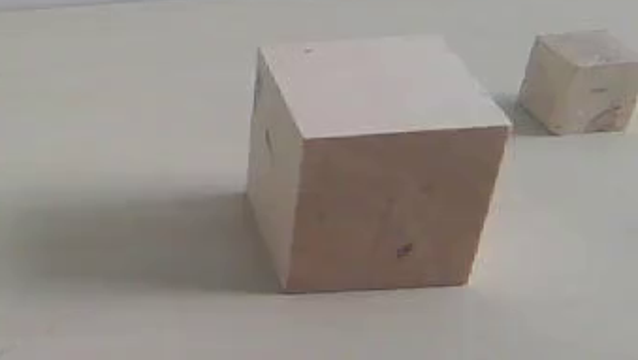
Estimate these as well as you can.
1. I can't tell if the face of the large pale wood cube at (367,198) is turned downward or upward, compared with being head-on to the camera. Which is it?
Down
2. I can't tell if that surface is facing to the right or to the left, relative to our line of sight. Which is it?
Right
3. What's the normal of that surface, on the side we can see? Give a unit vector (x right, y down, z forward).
[0.26, 0.57, -0.78]
